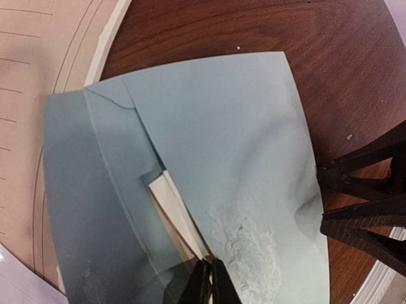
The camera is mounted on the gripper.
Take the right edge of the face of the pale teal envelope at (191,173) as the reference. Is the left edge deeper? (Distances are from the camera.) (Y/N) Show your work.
Normal (right, down, forward): (0.38, -0.03, -0.93)
Result: N
